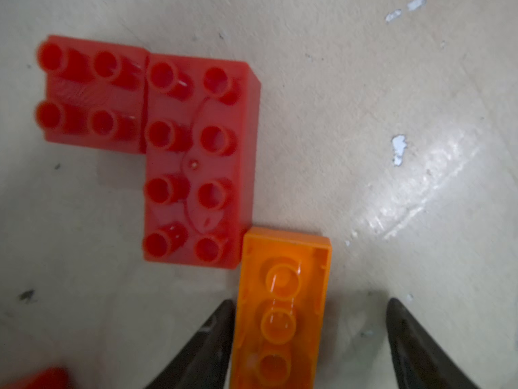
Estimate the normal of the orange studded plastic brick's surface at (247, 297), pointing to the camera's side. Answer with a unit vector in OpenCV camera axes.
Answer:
(-0.22, 0.06, -0.97)
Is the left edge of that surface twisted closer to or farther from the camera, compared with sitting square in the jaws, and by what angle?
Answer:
1 degree farther from the camera.
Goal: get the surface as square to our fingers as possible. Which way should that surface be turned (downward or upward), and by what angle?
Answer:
Turn it 27 degrees downward.
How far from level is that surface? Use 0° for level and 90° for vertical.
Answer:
5 degrees.
